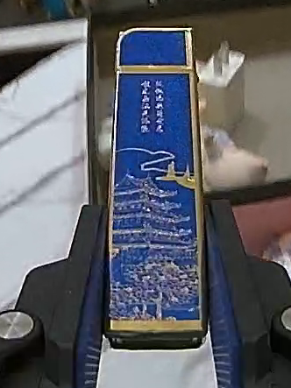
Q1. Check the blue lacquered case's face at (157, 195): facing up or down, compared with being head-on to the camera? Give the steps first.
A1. Normal (right, down, forward): [-0.04, -0.45, -0.89]
Result: Up.

